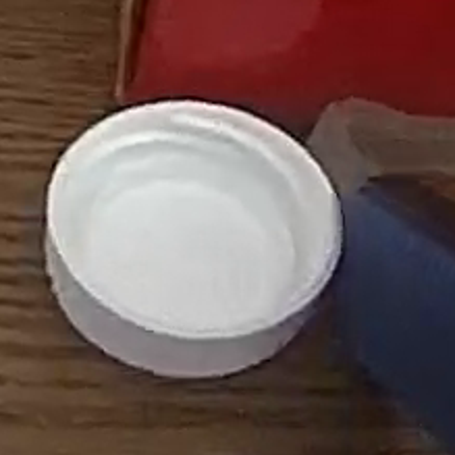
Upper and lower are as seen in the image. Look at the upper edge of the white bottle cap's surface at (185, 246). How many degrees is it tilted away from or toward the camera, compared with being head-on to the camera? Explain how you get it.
Normal (right, down, forward): [0.12, -0.54, -0.83]
Result: 32° away from the camera.
